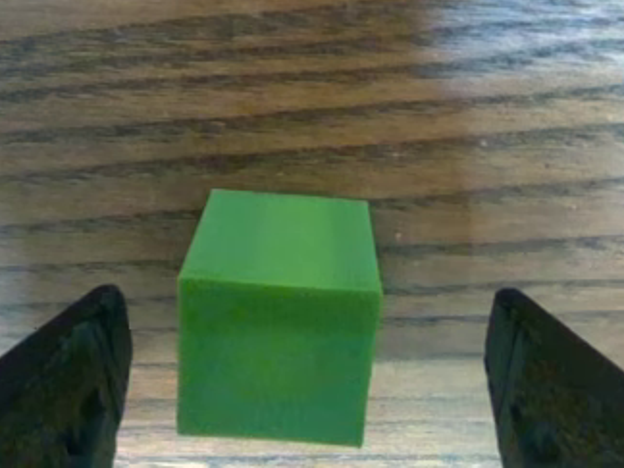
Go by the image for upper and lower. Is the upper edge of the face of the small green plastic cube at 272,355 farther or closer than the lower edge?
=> Closer
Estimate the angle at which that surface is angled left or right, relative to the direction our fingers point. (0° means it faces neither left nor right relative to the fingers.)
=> Right by 4 deg
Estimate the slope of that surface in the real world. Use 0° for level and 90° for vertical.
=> 2 deg
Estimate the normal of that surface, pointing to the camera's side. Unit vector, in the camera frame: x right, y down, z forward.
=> [-0.02, 0.45, -0.89]
